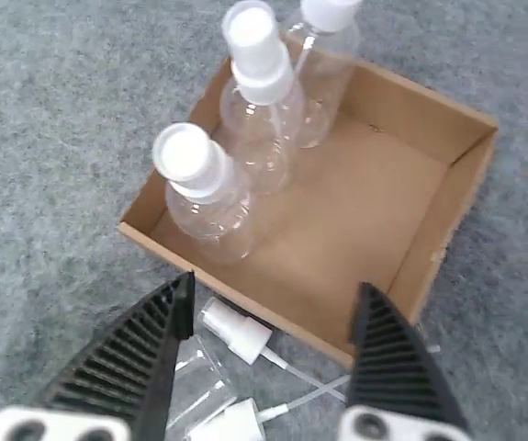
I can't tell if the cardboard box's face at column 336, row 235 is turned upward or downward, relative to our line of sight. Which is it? Upward
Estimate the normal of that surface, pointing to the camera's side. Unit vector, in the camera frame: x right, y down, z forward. x=0.01, y=-0.29, z=-0.96
